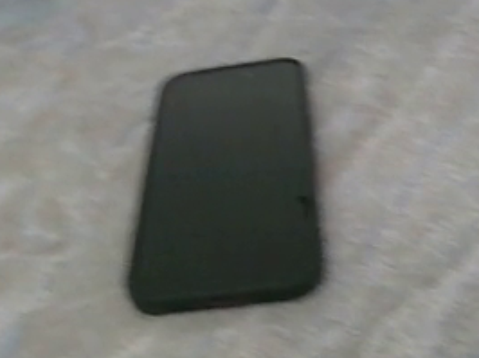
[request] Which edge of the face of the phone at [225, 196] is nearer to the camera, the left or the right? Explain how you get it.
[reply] Normal (right, down, forward): x=-0.20, y=-0.74, z=-0.64
Result: the right edge
